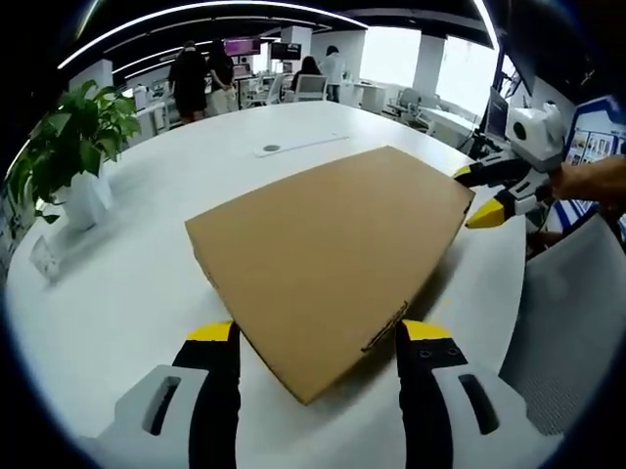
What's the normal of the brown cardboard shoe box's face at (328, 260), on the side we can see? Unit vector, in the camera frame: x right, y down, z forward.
x=0.07, y=-0.69, z=-0.72
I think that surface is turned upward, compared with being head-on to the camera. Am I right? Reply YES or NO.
YES
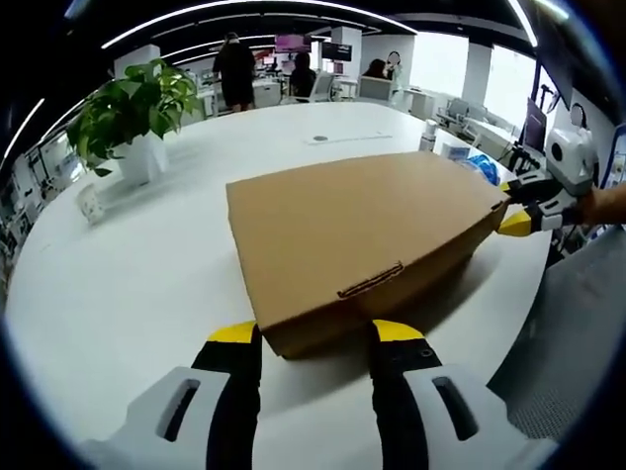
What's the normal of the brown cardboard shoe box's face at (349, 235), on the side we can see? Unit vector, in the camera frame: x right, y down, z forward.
x=-0.02, y=-0.73, z=-0.68
